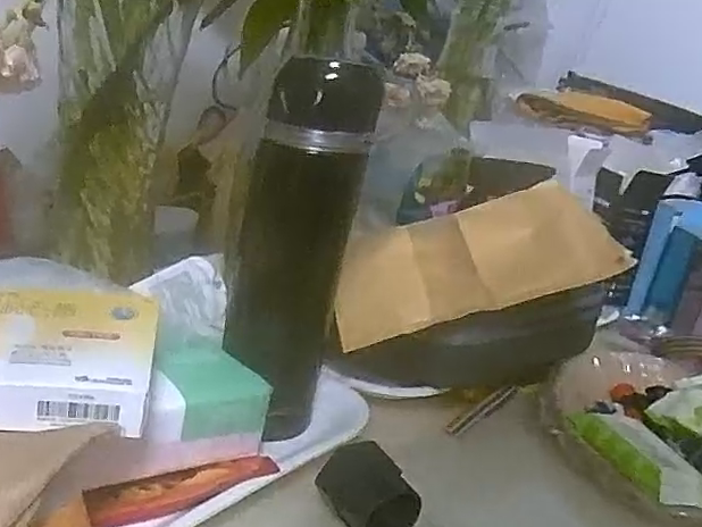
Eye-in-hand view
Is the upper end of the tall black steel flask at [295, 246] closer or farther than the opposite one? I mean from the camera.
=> Closer
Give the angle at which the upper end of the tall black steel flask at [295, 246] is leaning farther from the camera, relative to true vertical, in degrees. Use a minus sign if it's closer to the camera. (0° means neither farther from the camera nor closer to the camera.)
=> 1
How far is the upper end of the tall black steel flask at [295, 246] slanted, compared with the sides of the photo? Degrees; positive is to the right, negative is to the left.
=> 8
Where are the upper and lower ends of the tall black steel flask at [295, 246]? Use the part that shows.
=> [325, 58] and [275, 439]
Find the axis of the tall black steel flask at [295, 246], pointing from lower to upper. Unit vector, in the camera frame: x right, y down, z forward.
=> [0.12, -0.95, -0.29]
